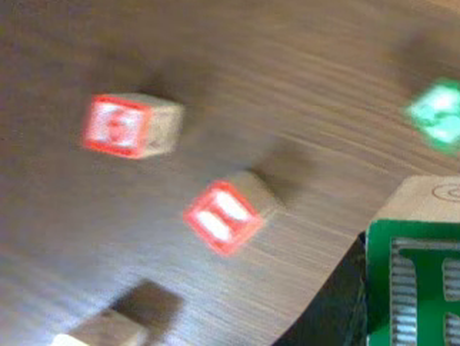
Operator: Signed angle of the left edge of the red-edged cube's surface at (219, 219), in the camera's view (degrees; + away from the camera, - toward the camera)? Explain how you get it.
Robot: Normal (right, down, forward): x=-0.45, y=0.15, z=-0.88
Result: 28
